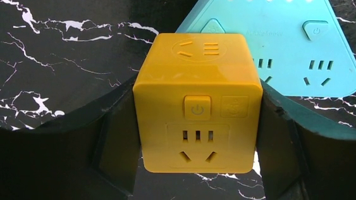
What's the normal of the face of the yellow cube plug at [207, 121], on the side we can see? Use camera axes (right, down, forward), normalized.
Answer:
x=-0.10, y=0.60, z=-0.79
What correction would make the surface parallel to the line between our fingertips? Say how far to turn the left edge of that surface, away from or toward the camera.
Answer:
0°
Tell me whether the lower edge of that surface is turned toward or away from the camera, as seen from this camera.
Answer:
Away
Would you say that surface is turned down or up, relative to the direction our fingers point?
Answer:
Up
